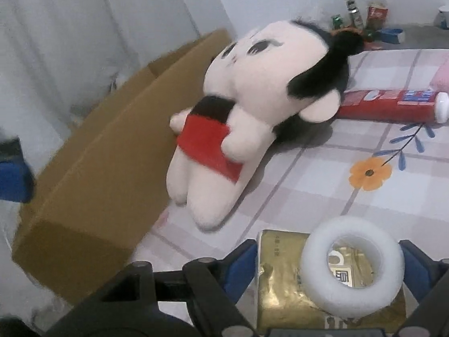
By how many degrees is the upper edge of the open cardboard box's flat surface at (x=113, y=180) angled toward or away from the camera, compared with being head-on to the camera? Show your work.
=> Normal (right, down, forward): (0.46, 0.07, -0.89)
Result: 6 degrees toward
